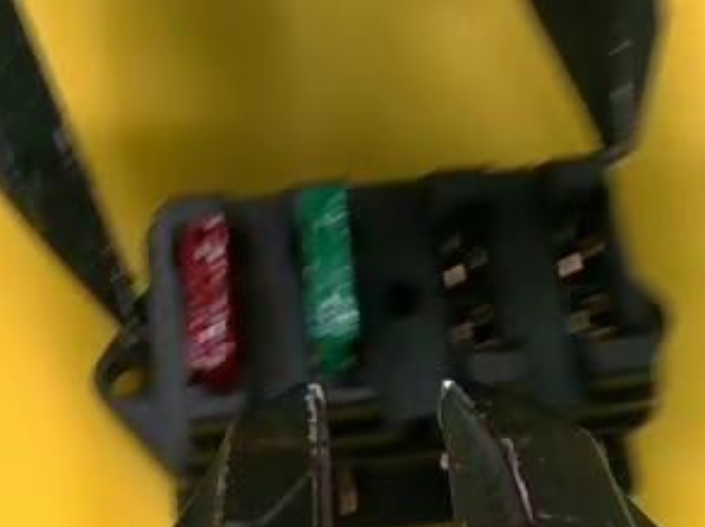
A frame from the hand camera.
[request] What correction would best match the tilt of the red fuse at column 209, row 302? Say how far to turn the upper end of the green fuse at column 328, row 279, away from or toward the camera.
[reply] Turn it toward the camera by 2°.
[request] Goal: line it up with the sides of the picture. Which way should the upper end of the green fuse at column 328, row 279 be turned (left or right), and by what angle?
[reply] Turn it right by 5°.
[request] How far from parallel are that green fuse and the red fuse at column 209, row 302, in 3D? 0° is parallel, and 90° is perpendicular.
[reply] 4°.
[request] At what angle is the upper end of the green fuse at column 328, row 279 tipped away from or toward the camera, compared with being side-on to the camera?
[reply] Away by 19°.
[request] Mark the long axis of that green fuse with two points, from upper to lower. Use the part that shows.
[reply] column 320, row 185 and column 336, row 372
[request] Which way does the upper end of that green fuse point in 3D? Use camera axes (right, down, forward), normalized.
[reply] (-0.09, -0.94, 0.33)
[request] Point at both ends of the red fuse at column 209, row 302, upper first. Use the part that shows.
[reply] column 199, row 217 and column 219, row 387
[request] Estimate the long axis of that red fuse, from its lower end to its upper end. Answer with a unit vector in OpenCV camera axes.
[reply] (-0.15, -0.94, 0.30)
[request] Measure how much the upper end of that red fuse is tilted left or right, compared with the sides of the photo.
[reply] Left by 7°.
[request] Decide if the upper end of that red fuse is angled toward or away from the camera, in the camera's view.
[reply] Away.
